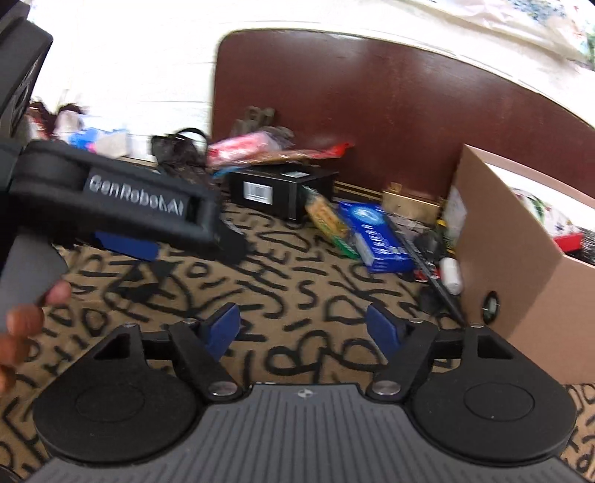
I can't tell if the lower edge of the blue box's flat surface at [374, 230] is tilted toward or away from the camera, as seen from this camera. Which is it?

Toward.

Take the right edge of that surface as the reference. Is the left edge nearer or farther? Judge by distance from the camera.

Nearer.

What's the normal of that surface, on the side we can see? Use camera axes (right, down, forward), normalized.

(0.11, -0.81, -0.58)

